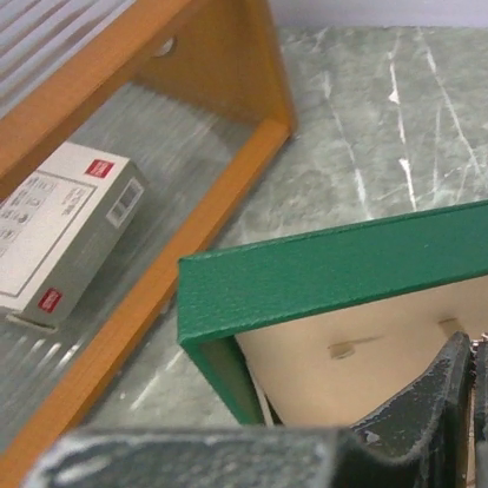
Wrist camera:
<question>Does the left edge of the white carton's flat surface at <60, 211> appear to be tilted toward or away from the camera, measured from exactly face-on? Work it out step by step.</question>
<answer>Normal (right, down, forward): x=-0.22, y=-0.48, z=-0.85
Result: away from the camera</answer>
